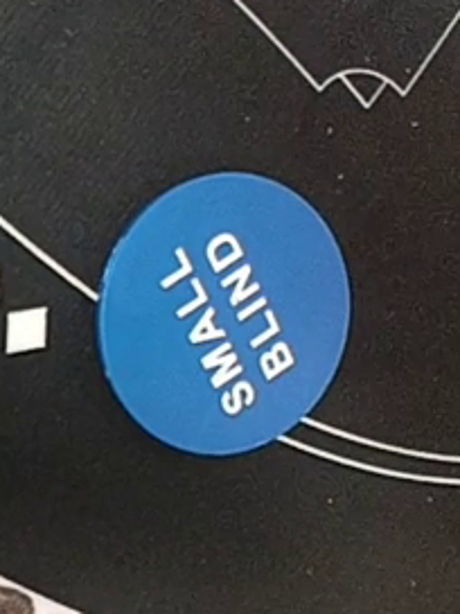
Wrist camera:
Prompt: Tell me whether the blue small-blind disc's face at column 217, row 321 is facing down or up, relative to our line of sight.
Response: down

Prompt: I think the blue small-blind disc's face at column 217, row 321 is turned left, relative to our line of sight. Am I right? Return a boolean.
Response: false

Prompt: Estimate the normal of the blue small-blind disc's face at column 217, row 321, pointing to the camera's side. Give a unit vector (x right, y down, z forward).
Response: x=0.40, y=0.14, z=-0.91

